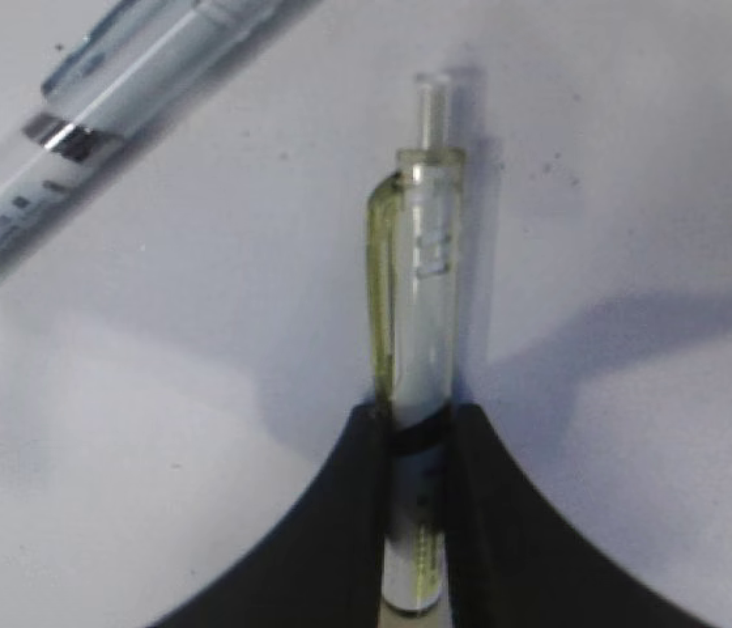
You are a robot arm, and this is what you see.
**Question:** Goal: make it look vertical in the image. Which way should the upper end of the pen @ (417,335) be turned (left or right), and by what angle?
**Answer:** turn it 2° left

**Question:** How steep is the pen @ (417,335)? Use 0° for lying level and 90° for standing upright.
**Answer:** 6°

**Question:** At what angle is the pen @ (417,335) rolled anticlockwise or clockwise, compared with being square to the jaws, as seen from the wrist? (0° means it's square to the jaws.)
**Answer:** 2° clockwise

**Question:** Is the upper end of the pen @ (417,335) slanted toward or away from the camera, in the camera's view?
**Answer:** toward

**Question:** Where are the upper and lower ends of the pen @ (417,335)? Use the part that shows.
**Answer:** (425,74) and (408,614)

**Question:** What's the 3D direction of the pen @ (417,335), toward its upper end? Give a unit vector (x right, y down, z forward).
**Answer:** x=0.01, y=-0.97, z=-0.23

